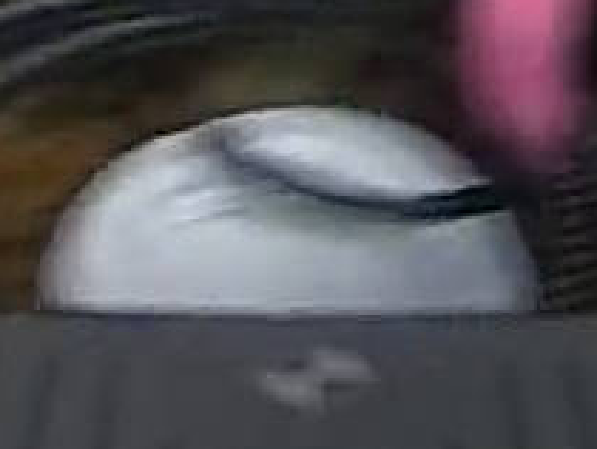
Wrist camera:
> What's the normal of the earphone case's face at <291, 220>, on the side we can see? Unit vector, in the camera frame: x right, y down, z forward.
(0.02, -0.49, -0.87)
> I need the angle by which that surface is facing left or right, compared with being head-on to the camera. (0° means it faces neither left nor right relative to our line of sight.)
1 deg right
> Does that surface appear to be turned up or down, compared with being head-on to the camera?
up
